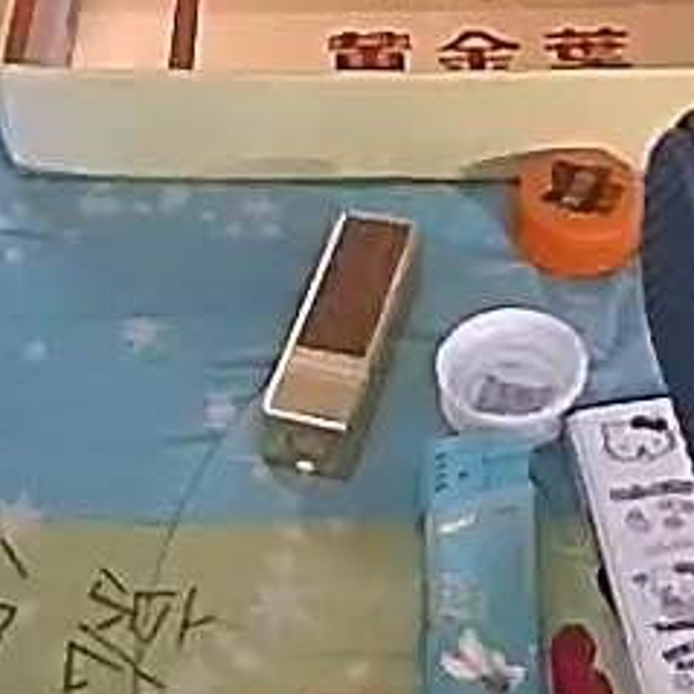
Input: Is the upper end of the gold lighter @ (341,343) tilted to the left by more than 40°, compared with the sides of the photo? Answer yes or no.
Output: no
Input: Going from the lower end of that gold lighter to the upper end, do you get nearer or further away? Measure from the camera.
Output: further away
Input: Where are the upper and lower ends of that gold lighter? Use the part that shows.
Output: (382,214) and (298,471)
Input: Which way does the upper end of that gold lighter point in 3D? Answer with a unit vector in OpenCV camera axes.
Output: [0.24, -0.76, 0.61]
